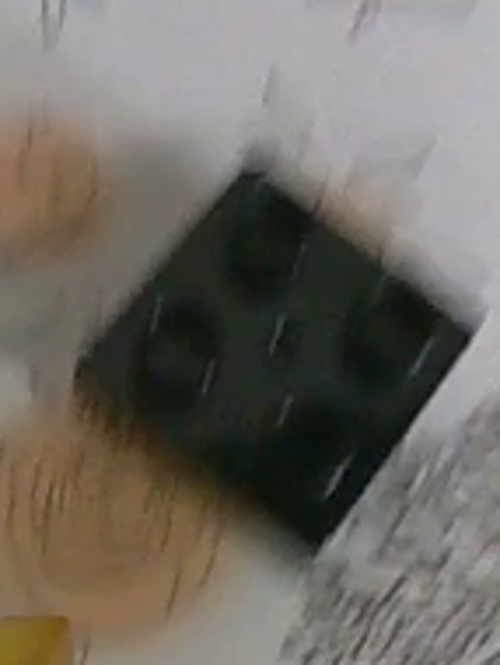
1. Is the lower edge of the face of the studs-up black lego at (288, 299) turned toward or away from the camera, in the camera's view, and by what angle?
15° toward
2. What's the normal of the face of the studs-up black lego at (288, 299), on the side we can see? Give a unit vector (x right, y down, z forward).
(0.11, -0.23, -0.97)
